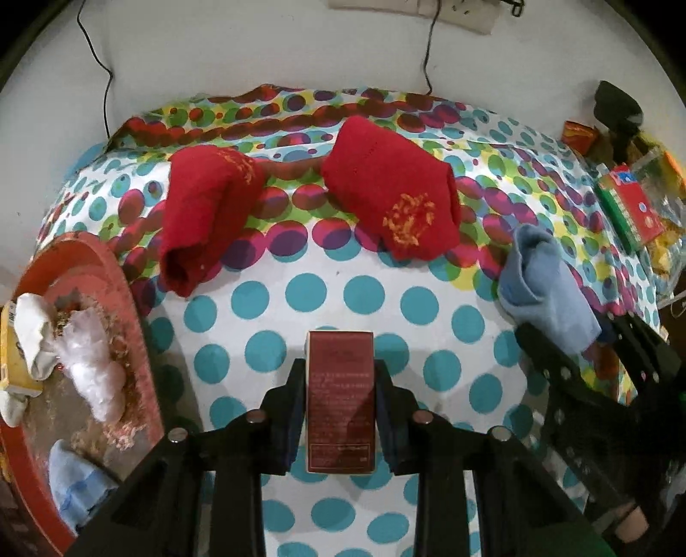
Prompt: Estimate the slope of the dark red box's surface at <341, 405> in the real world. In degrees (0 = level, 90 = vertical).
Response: 2 degrees

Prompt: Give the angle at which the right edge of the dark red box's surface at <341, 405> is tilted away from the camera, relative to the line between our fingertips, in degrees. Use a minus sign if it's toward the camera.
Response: -1

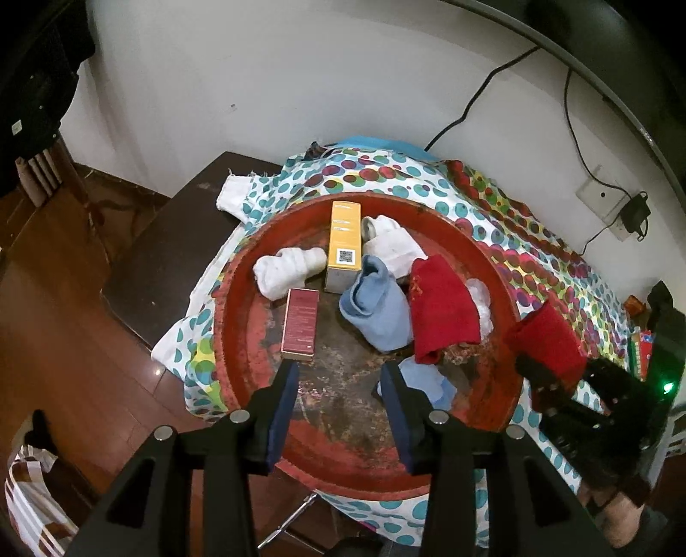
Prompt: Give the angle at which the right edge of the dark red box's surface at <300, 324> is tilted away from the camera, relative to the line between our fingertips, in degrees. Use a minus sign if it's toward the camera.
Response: 8

